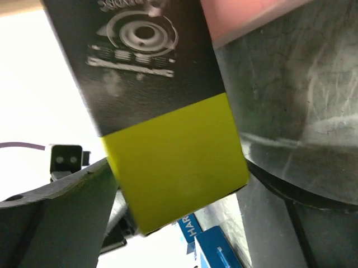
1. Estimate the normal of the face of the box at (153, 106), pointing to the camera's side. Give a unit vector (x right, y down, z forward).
x=0.23, y=0.17, z=-0.96
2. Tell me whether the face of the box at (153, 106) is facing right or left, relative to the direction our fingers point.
Right
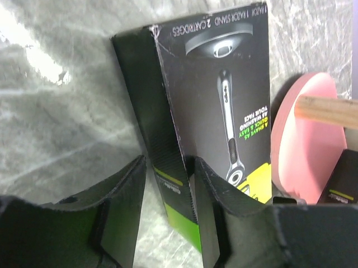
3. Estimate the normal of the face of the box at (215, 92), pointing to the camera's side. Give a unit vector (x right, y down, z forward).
x=0.59, y=0.24, z=-0.77
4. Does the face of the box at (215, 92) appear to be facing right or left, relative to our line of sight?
Right
